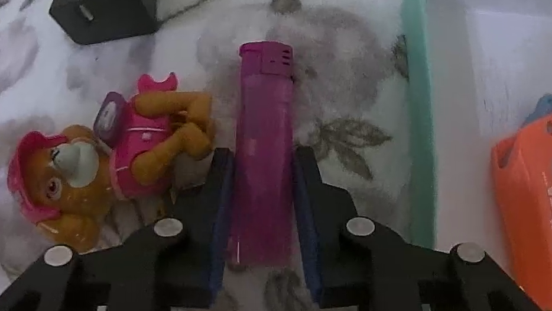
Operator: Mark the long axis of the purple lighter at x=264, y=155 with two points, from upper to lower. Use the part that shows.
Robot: x=267, y=41 and x=261, y=268
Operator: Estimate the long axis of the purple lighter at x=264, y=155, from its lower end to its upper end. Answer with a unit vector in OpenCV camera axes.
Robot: (0.02, -0.99, 0.17)
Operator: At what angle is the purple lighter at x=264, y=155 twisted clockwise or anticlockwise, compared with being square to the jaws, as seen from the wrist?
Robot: 2° clockwise
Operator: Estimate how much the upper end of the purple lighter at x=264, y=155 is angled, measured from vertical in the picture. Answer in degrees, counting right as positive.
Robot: 2
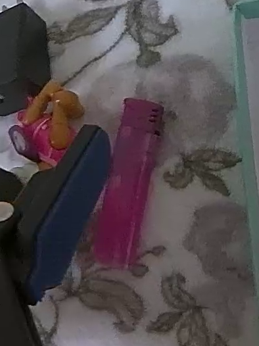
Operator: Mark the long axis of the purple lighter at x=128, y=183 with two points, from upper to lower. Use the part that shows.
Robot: x=148, y=100 and x=110, y=266
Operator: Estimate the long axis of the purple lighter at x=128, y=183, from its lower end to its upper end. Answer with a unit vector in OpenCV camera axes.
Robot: (0.24, -0.97, -0.02)
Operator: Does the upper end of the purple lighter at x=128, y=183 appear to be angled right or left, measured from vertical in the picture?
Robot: right
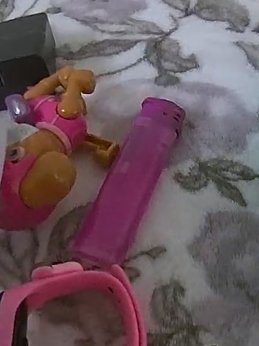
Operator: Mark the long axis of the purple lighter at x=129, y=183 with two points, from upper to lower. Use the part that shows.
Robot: x=167, y=100 and x=91, y=266
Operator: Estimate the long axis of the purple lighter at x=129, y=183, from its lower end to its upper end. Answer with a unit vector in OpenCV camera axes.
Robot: (0.37, -0.80, 0.48)
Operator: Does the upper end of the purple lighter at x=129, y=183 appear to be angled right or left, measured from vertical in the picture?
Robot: right
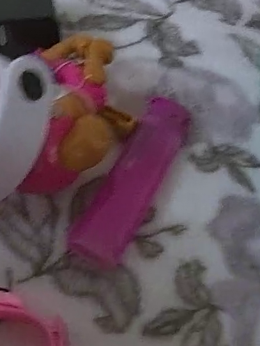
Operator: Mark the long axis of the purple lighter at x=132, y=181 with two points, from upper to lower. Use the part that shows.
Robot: x=174, y=101 and x=87, y=260
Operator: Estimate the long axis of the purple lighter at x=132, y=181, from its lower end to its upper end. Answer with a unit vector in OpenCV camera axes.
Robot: (0.42, -0.73, 0.54)
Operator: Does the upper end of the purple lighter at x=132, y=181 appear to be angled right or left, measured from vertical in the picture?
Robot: right
